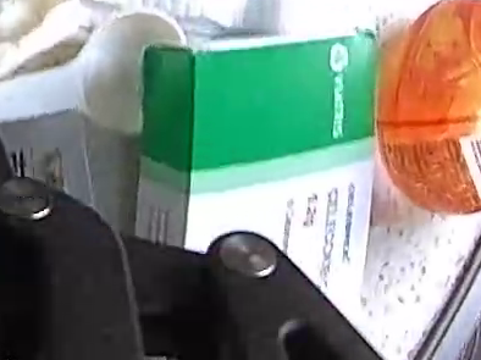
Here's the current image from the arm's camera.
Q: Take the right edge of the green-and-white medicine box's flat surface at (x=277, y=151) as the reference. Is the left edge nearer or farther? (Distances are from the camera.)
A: Nearer
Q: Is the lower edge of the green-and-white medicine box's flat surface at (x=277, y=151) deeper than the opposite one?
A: Yes
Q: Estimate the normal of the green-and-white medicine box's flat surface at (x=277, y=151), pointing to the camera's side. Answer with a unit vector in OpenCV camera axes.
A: (0.52, 0.23, -0.82)
